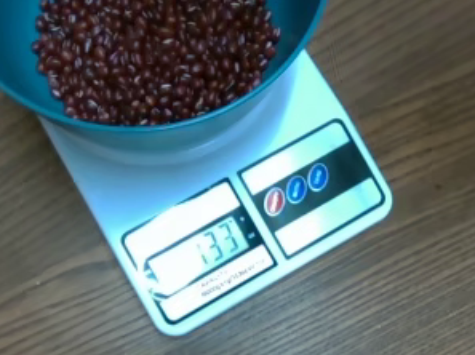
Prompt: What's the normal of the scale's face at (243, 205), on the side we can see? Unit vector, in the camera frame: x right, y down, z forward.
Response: (0.09, -0.25, -0.96)

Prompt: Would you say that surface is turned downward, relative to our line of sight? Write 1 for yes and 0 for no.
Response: 0

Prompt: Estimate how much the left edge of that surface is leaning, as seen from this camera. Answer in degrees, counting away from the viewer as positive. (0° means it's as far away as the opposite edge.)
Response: -6

